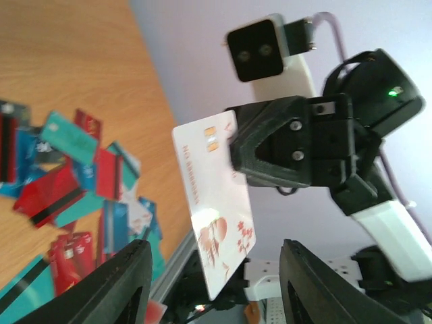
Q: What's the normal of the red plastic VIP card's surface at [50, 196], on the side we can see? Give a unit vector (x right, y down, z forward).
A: (0.89, -0.26, -0.37)
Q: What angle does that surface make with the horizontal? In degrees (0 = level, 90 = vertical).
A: 0 degrees
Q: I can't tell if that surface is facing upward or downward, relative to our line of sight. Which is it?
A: Upward
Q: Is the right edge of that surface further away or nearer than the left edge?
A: Further away
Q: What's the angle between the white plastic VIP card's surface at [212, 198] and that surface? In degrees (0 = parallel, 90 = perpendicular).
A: 18 degrees
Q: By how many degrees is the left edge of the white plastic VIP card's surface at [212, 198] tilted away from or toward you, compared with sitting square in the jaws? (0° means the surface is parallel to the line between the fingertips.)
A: Toward me by 56 degrees
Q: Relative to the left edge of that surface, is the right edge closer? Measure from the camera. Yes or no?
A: No
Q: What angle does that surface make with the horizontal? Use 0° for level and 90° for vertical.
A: 18 degrees
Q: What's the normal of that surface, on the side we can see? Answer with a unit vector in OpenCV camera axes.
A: (0.83, -0.02, -0.56)
